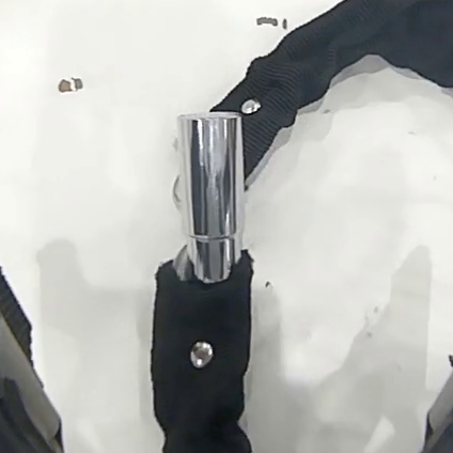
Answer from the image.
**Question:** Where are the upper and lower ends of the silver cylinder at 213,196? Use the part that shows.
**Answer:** 216,112 and 210,281

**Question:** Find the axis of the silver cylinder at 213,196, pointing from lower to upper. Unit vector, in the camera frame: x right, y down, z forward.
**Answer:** x=0.04, y=-0.98, z=-0.21

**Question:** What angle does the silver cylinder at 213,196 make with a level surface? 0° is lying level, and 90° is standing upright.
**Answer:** 23°

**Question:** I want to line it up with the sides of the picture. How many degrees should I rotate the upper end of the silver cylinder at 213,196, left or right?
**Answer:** turn it 2° left

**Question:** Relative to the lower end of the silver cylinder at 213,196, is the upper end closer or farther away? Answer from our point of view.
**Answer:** closer

